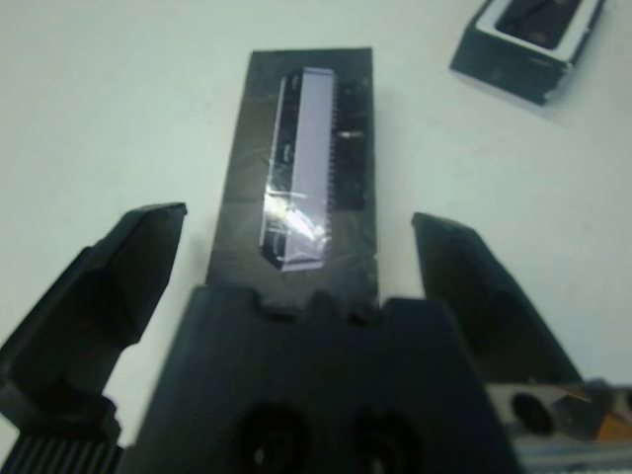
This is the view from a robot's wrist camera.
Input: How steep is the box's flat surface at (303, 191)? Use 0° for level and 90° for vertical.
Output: 0 degrees.
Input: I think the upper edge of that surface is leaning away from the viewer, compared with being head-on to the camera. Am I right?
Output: Yes.
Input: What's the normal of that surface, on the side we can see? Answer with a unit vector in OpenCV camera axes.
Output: x=-0.06, y=-0.39, z=-0.92
